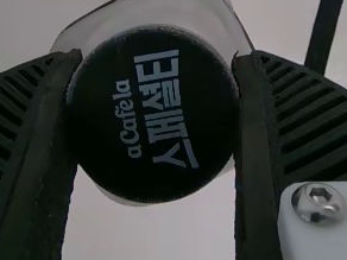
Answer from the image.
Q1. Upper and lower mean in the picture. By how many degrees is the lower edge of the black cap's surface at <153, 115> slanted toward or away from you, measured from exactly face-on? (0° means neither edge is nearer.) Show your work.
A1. Normal (right, down, forward): [-0.03, 0.39, -0.92]
Result: Away from me by 21 degrees.

